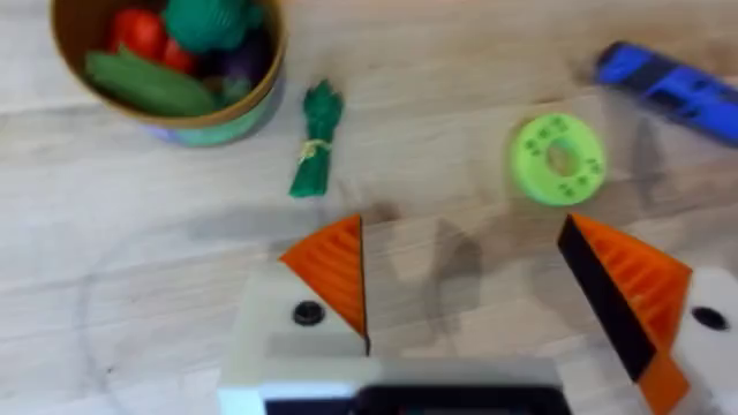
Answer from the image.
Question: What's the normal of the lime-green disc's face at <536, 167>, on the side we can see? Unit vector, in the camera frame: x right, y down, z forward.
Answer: (0.18, -0.14, -0.97)

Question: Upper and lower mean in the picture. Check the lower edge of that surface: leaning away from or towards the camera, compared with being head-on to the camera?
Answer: towards the camera

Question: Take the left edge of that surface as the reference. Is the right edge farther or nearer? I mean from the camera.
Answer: farther

